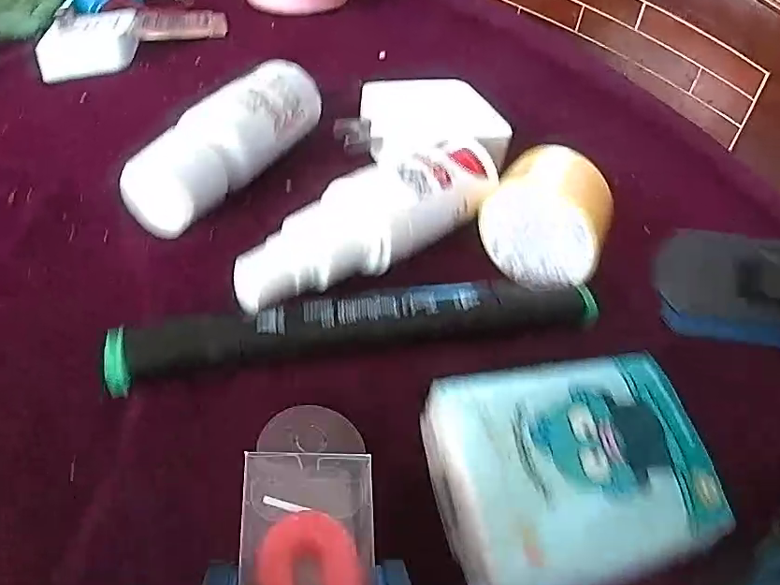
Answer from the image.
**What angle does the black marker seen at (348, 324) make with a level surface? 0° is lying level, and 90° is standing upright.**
1 deg

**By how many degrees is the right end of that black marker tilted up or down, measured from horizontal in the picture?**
up by 7 deg

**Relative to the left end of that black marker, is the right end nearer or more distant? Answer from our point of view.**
more distant

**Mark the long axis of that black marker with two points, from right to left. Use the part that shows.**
(596, 299) and (100, 363)

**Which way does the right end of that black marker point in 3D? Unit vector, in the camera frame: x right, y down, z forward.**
x=0.95, y=-0.11, z=0.29

